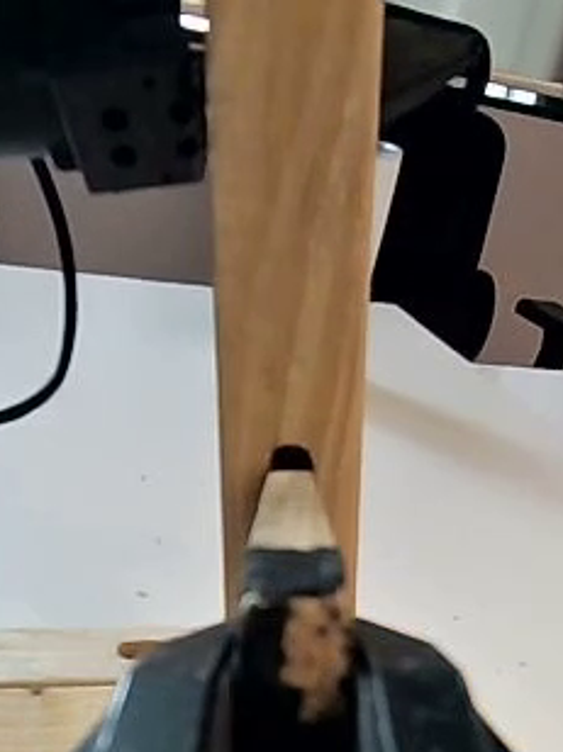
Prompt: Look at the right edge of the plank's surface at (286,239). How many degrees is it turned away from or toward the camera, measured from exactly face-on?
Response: 6° away from the camera

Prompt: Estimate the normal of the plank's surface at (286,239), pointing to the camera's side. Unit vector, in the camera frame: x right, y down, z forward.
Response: (0.10, 0.00, -1.00)

